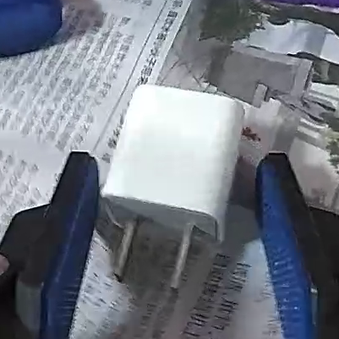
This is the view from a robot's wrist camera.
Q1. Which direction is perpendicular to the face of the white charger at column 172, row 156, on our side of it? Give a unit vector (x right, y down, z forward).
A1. (-0.10, -0.37, -0.92)

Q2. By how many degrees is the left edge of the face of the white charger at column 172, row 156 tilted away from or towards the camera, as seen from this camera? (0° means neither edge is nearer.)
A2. away from the camera by 6°

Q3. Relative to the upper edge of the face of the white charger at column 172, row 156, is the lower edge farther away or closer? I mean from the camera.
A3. closer

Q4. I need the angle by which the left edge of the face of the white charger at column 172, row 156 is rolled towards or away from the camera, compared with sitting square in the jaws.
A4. away from the camera by 5°

